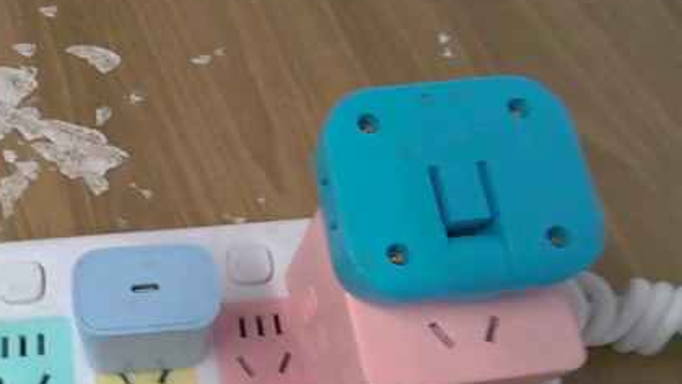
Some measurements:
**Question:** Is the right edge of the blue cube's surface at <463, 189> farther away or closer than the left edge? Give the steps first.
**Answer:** Normal (right, down, forward): (0.23, -0.39, -0.89)
Result: Farther away

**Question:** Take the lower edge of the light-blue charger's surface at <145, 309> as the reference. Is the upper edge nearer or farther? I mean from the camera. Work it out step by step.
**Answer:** Normal (right, down, forward): (0.27, -0.49, -0.83)
Result: Farther

